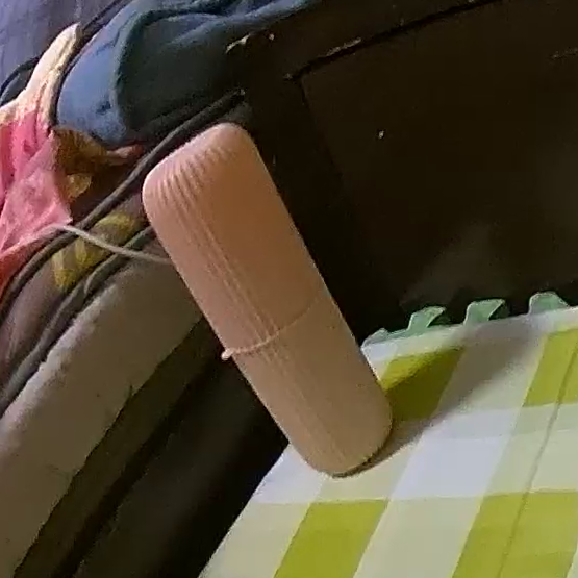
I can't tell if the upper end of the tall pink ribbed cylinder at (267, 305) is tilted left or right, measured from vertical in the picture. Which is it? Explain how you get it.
Ends: upper (182, 145); lower (365, 462)
Result: Left

